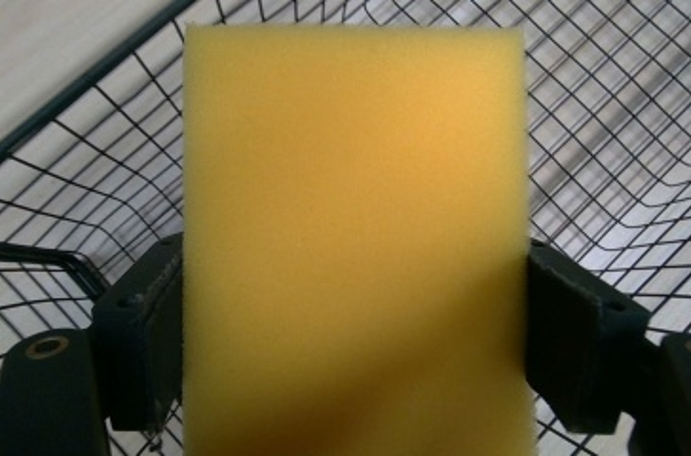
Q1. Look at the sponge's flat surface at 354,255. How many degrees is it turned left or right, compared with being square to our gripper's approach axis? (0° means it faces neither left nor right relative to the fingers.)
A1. 3° right

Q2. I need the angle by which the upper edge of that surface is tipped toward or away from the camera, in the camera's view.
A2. 5° toward

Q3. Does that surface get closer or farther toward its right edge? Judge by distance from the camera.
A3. Farther

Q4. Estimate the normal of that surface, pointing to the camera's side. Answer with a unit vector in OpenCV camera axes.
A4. (0.14, 0.03, -0.99)

